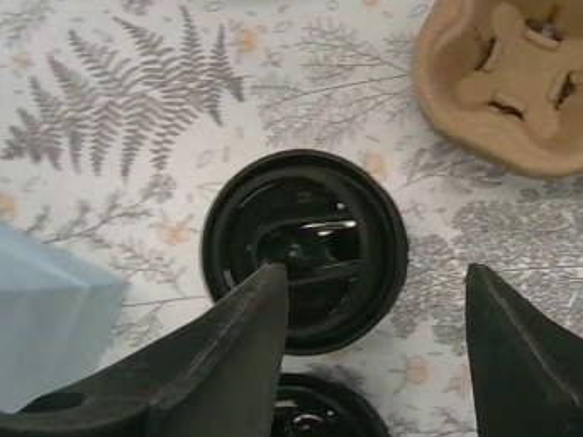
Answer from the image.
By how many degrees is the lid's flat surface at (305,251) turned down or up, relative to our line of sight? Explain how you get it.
Normal (right, down, forward): (-0.28, -0.07, -0.96)
Result: up by 2 degrees
